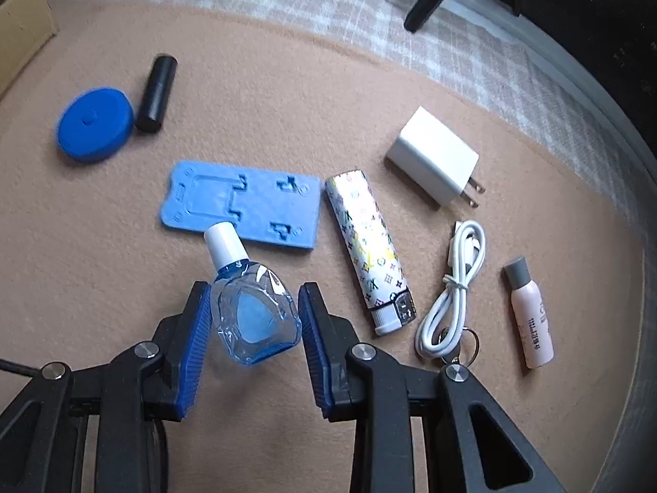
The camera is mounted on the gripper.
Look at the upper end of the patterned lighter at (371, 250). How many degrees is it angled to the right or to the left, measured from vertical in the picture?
to the left by 19°
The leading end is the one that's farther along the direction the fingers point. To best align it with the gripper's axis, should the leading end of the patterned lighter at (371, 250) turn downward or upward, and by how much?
turn it downward by 56°
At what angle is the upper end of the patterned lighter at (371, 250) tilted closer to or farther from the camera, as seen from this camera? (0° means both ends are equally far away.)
farther from the camera by 4°
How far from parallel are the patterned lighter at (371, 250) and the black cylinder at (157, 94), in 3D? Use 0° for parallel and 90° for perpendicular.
20°
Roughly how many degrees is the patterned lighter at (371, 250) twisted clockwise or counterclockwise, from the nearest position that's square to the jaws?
counterclockwise by 19°
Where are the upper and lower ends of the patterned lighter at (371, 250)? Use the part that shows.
(341, 172) and (397, 330)
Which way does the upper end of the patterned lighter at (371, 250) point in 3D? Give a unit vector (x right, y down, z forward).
(-0.32, -0.94, 0.13)
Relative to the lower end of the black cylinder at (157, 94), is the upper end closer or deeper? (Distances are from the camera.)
deeper
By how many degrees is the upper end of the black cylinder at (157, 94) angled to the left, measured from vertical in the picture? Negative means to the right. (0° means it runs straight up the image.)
-16
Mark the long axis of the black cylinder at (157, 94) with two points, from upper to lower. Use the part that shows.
(169, 54) and (146, 134)
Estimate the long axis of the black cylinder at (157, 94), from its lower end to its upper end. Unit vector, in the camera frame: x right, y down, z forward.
(0.01, -0.98, 0.19)
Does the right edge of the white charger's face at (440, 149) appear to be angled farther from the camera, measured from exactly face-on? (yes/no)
yes
